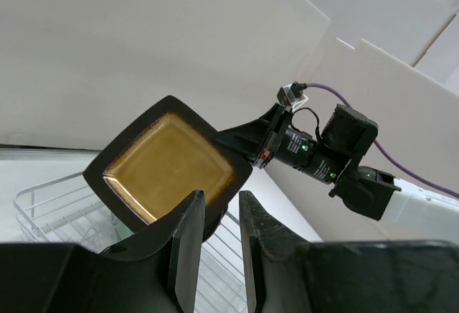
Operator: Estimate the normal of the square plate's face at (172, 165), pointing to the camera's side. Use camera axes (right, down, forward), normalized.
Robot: [0.14, -0.29, -0.95]
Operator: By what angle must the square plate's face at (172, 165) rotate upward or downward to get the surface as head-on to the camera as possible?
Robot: Turn it downward by 15°
